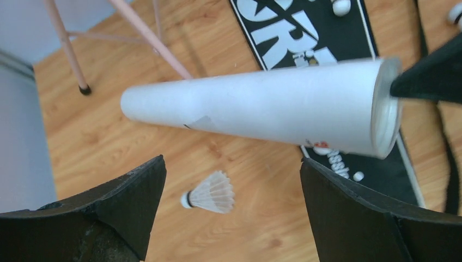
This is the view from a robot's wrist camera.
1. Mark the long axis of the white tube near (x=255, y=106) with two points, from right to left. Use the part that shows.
(x=401, y=106) and (x=121, y=106)
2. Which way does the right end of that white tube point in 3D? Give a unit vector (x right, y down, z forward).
x=0.68, y=0.08, z=-0.73
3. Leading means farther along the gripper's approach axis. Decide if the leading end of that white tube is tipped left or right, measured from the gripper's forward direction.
left
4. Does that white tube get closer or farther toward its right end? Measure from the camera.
closer
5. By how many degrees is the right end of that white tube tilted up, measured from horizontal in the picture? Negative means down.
0
